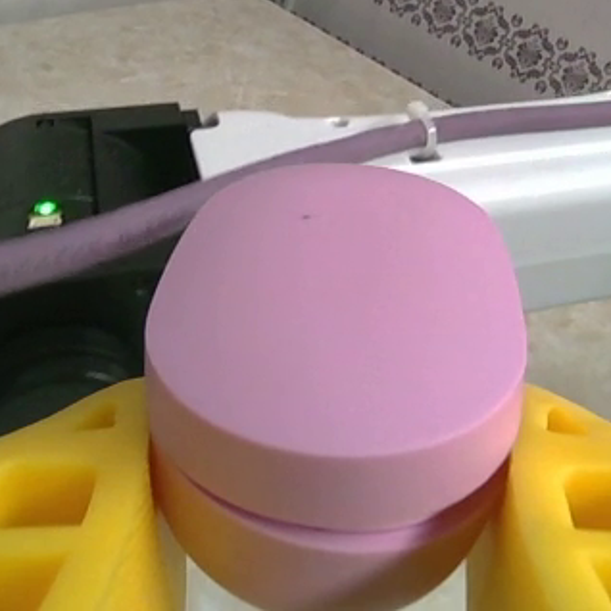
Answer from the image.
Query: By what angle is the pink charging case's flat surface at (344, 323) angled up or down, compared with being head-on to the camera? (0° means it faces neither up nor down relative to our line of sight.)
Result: 47 degrees up
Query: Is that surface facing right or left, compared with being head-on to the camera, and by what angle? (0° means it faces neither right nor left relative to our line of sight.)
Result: 5 degrees right
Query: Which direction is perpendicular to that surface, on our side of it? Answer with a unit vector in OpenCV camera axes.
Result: (0.02, -0.74, -0.67)
